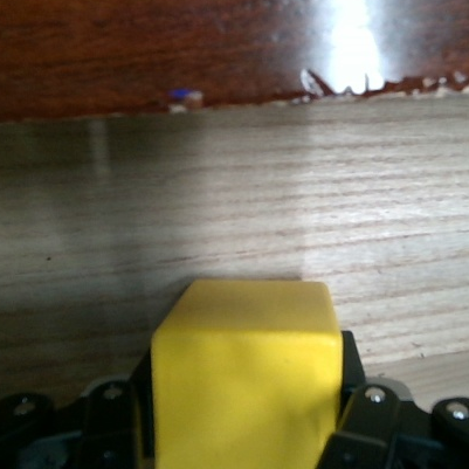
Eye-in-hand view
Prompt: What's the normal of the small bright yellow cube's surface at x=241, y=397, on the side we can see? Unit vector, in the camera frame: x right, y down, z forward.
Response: x=-0.09, y=0.14, z=-0.99

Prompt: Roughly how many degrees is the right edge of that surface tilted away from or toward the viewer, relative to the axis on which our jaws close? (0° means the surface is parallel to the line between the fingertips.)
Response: Away by 1 degree

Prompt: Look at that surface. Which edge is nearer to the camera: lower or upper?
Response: Upper

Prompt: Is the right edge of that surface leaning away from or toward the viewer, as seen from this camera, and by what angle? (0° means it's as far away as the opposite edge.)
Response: Toward by 4 degrees

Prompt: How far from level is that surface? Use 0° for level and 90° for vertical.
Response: 10 degrees

